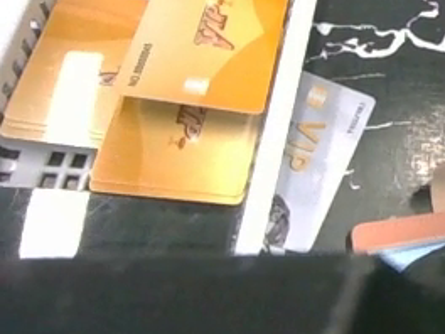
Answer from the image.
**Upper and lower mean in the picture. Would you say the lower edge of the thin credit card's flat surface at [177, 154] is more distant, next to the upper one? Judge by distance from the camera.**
Nope.

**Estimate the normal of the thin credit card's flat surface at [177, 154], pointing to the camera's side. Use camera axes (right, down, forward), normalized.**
x=0.05, y=-0.26, z=-0.97

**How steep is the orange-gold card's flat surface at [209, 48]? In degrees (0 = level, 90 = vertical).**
19 deg.

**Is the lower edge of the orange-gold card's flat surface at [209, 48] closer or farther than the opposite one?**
Closer.

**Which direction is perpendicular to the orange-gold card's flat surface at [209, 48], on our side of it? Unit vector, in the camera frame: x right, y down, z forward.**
x=0.10, y=-0.58, z=-0.81

